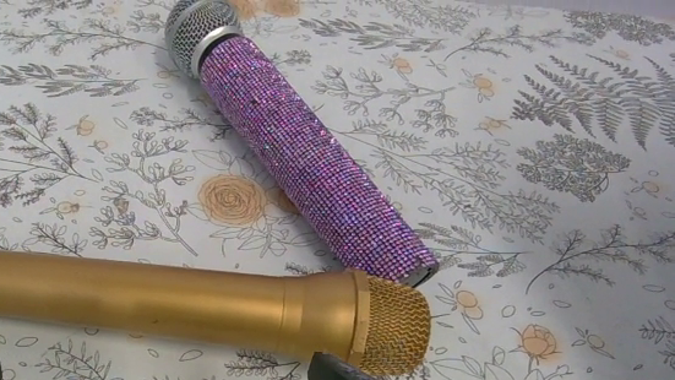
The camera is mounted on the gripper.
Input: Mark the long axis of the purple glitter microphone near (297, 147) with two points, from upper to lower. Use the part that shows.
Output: (177, 3) and (413, 289)
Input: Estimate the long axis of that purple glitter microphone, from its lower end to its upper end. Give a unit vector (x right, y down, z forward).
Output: (-0.58, -0.71, 0.40)
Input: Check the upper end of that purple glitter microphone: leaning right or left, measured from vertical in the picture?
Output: left
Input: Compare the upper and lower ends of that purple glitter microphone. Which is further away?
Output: upper
